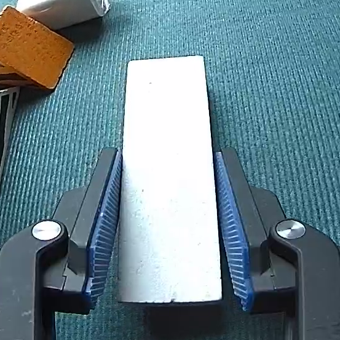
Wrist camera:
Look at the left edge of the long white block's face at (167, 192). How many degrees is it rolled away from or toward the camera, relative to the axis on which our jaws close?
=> Away from the camera by 7 degrees
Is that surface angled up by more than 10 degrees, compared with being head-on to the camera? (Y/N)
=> Y
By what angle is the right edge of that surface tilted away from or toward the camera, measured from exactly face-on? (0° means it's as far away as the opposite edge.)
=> Toward the camera by 8 degrees
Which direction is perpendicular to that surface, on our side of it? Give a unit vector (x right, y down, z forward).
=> [-0.12, -0.41, -0.90]
